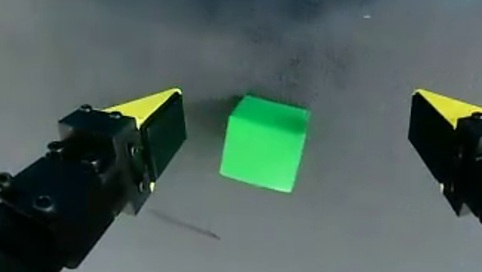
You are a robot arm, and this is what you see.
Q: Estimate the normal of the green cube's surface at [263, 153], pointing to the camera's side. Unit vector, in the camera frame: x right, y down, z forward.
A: [-0.20, 0.38, -0.90]
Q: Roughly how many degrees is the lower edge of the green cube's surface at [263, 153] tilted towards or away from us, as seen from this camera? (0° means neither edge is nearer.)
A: 26° away
